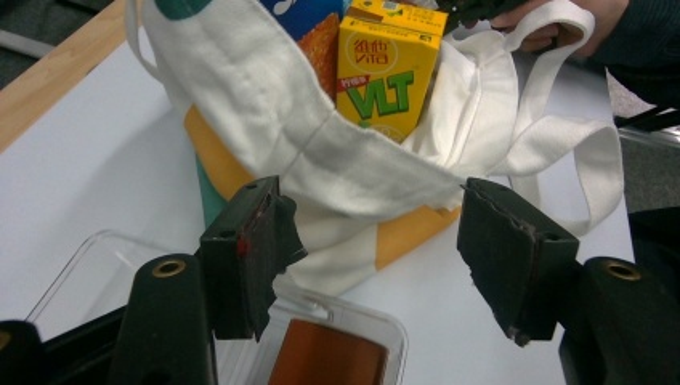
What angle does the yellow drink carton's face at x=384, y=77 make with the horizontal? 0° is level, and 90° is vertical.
88 degrees

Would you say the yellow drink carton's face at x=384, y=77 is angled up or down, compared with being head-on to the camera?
Down

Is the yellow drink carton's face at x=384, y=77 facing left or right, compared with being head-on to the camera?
Left

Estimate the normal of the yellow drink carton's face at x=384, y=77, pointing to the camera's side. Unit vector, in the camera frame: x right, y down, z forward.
(-0.28, 0.79, -0.55)

